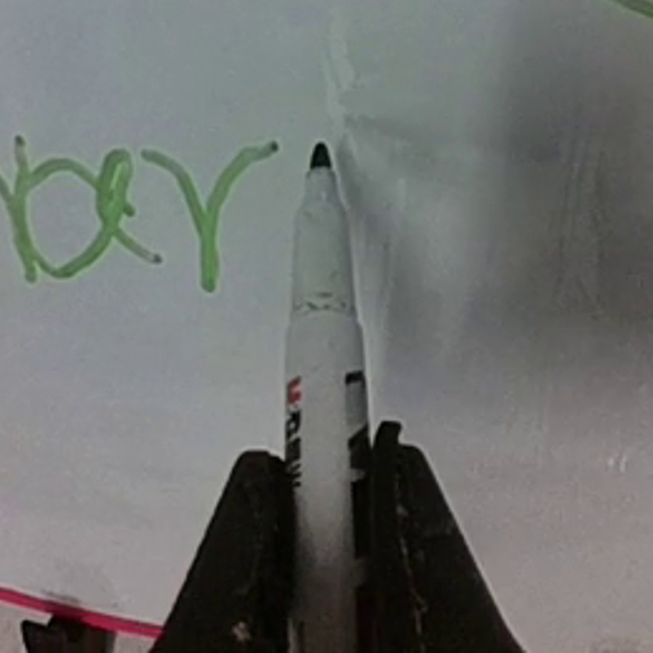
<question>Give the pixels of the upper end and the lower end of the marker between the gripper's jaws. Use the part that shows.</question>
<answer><318, 144> and <336, 652></answer>
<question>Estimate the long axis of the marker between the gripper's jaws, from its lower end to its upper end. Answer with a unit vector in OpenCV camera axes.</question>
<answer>(-0.03, -0.73, 0.68)</answer>
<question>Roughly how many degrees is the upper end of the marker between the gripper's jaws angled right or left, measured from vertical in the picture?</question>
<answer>2 degrees left</answer>
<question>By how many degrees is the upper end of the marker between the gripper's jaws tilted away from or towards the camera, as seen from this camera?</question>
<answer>42 degrees away</answer>
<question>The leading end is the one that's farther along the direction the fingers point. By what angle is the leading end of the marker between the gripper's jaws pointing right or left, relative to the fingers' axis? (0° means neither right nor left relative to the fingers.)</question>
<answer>1 degree left</answer>
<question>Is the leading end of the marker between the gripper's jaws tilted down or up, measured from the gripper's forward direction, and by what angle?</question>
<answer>2 degrees up</answer>
